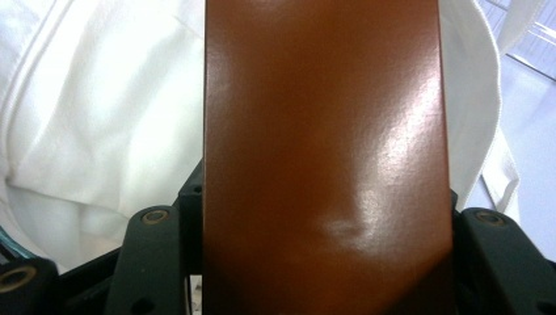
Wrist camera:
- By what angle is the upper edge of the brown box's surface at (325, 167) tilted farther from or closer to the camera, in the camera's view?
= farther by 1 degree
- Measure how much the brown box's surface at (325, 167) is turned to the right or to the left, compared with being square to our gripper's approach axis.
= left by 2 degrees
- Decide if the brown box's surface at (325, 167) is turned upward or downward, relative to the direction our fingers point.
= up
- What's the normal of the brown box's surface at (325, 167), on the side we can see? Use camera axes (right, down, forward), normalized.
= x=-0.03, y=-0.05, z=-1.00
